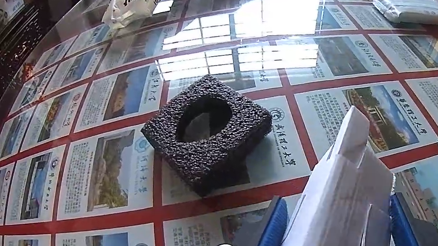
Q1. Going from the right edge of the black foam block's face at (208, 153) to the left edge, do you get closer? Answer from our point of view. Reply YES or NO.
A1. NO

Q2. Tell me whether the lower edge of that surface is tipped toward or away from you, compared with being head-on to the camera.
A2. Toward

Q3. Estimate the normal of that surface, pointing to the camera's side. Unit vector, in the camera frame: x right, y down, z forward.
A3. [-0.20, -0.66, -0.73]

